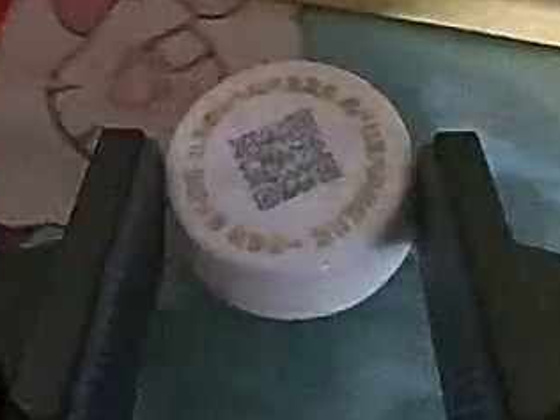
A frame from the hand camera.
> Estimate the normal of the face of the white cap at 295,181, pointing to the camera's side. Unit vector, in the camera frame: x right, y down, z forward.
(-0.05, -0.41, -0.91)
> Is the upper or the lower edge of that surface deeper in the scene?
upper
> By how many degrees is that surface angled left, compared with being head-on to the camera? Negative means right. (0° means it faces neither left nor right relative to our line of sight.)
2
